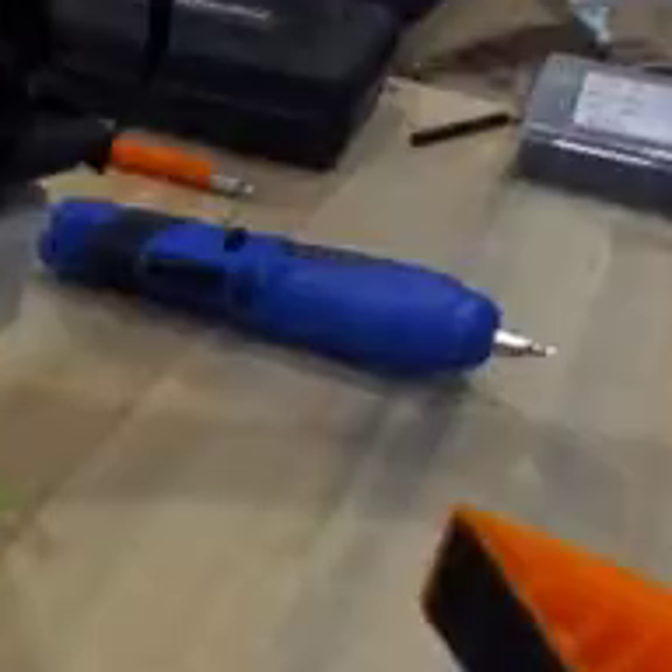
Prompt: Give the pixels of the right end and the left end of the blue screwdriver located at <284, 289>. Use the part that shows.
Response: <546, 360> and <47, 224>

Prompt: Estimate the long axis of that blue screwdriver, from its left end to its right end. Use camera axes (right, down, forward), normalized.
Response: [0.95, 0.30, -0.10]

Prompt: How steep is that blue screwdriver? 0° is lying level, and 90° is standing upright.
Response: 2 deg

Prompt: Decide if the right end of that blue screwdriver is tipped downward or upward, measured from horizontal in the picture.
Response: downward

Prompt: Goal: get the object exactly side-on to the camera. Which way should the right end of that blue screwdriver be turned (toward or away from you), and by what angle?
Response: turn it away from me by 8 deg

